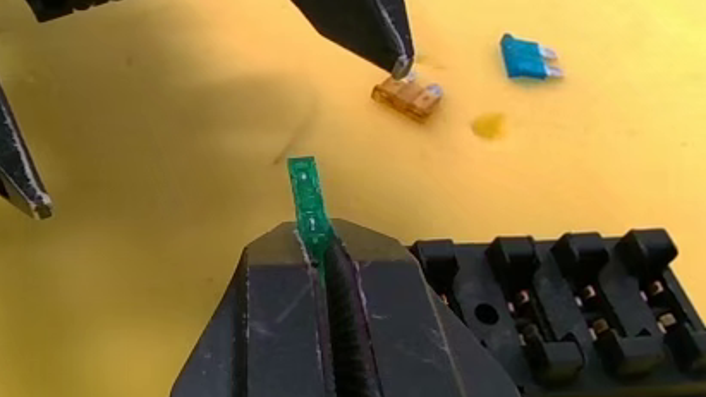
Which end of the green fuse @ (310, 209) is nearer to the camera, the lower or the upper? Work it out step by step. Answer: Ends: upper (300, 156); lower (320, 263)
Axis, lower to upper (right, down, forward): x=-0.18, y=-0.69, z=0.70
Result: lower
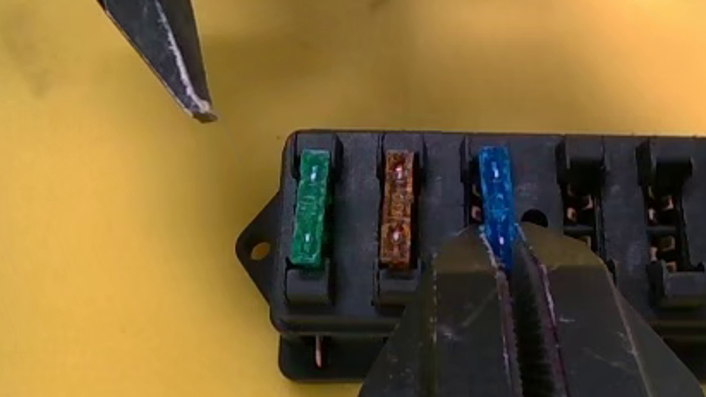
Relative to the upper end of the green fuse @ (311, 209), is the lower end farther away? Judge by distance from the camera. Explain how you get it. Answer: Ends: lower (306, 268); upper (317, 151)
Axis, upper to lower (right, down, forward): x=-0.06, y=0.92, z=-0.39
Result: nope
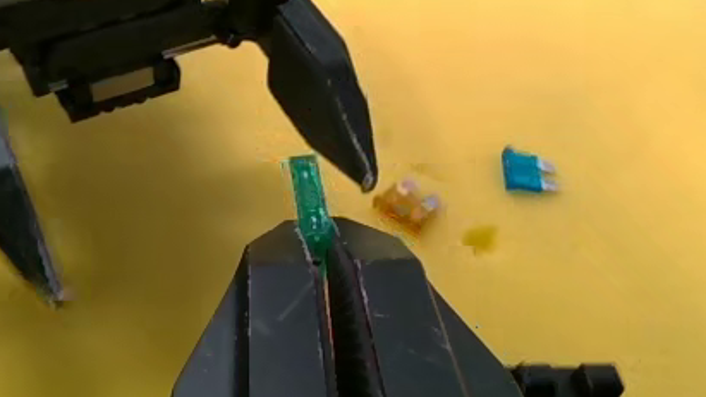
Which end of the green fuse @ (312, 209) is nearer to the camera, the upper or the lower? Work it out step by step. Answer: Ends: upper (300, 156); lower (324, 263)
Axis, lower to upper (right, down, forward): x=-0.21, y=-0.81, z=0.54
Result: lower
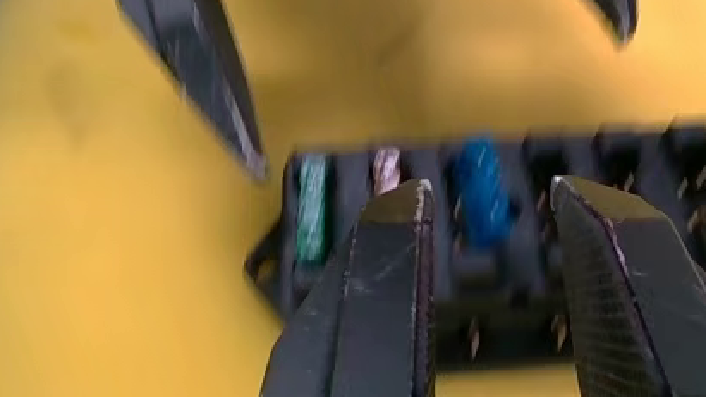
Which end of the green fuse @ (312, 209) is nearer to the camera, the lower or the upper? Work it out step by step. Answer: Ends: upper (313, 155); lower (311, 263)
Axis, lower to upper (right, down, forward): x=-0.01, y=-0.91, z=0.42
Result: lower
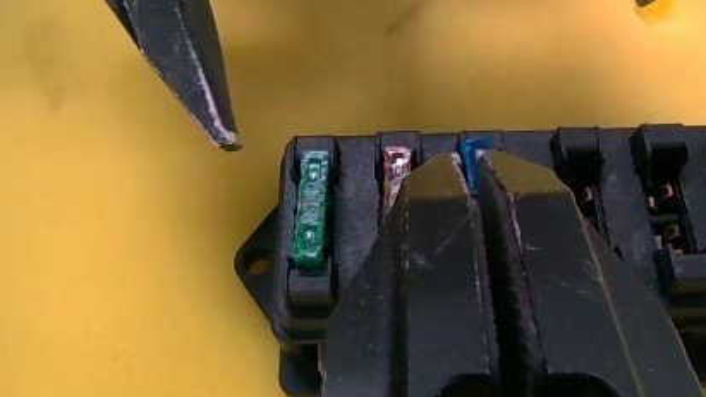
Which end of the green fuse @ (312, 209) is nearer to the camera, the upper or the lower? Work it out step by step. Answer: Ends: upper (317, 151); lower (306, 268)
Axis, lower to upper (right, down, forward): x=0.04, y=-0.84, z=0.54
Result: lower
